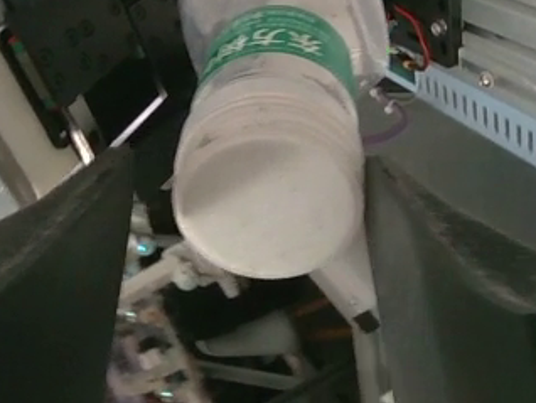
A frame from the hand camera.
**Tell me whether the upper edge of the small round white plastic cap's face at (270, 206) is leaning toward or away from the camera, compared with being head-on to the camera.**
Toward.

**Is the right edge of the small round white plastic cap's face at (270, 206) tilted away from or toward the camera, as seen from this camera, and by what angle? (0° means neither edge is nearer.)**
4 degrees toward.

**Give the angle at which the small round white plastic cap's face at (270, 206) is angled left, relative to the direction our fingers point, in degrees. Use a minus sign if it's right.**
5

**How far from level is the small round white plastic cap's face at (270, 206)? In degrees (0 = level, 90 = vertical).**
61 degrees.

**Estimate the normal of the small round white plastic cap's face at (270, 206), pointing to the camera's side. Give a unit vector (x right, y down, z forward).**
[-0.06, 0.55, -0.83]

